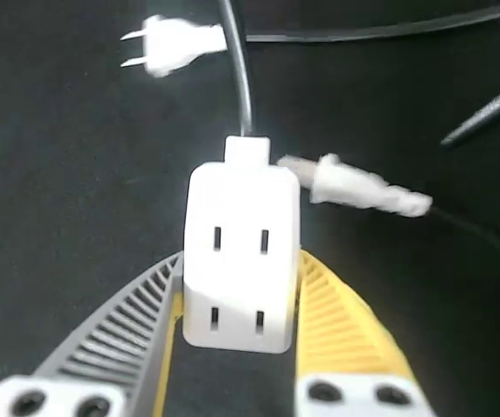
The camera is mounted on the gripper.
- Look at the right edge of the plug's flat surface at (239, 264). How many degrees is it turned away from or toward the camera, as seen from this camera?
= 3° toward
